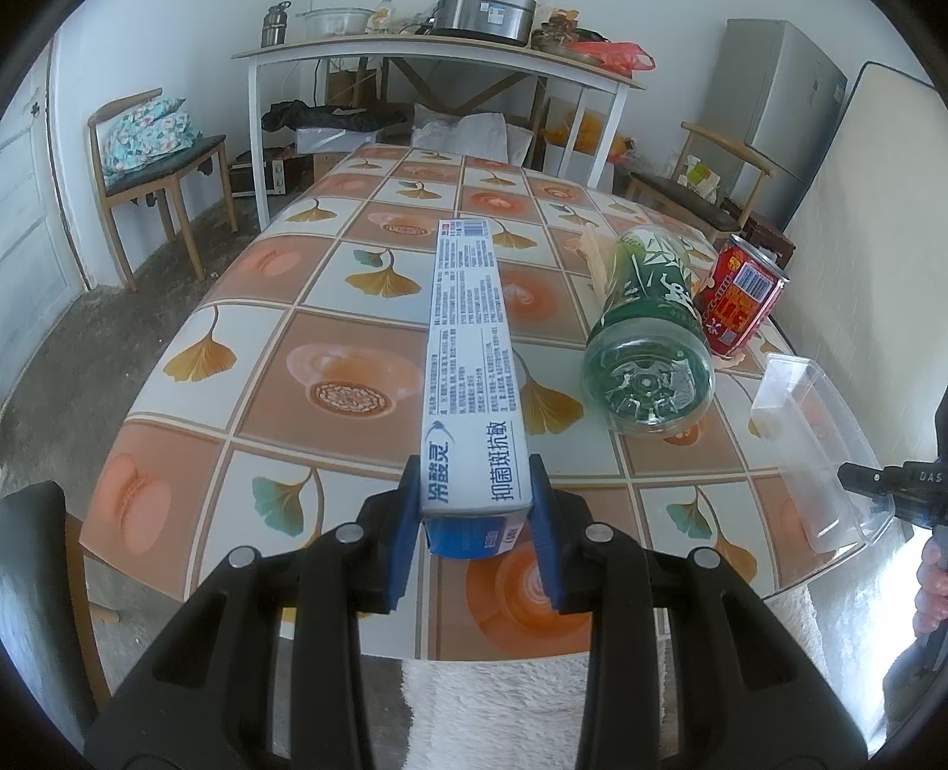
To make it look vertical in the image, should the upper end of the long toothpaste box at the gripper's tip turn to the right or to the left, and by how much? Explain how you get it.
Ends: upper x=463, y=219; lower x=479, y=558
Result: Turn it 3 degrees right
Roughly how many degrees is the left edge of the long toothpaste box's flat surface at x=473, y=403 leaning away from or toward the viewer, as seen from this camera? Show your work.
Normal (right, down, forward): (-0.05, -0.65, -0.76)
Result: 4 degrees away
